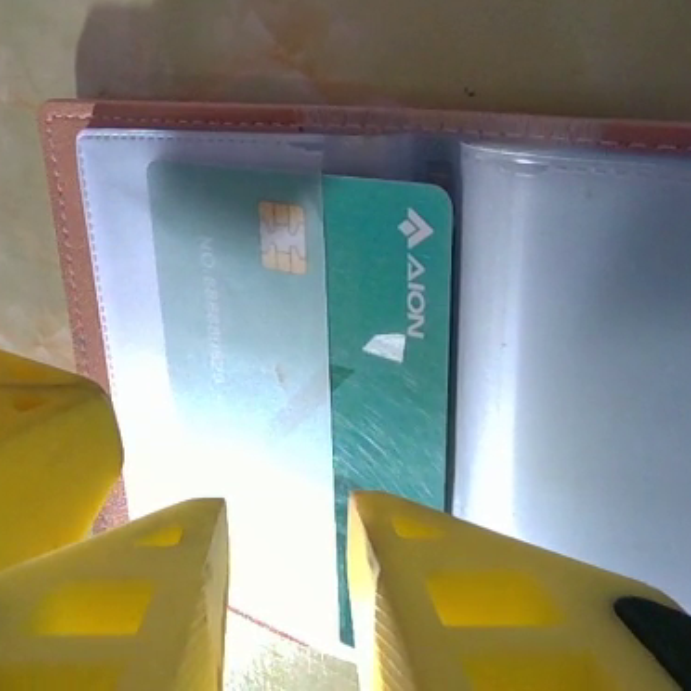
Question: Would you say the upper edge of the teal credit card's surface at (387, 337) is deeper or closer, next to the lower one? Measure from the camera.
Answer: Closer.

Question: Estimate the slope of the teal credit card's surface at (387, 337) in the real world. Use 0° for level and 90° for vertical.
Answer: 1 degree.

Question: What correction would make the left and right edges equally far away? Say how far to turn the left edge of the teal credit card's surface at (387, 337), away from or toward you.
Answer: Turn it 28 degrees toward me.

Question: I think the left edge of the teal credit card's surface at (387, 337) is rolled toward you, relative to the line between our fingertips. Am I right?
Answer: No.

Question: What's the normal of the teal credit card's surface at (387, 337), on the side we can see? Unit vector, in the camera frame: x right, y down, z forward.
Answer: x=-0.47, y=0.41, z=-0.78

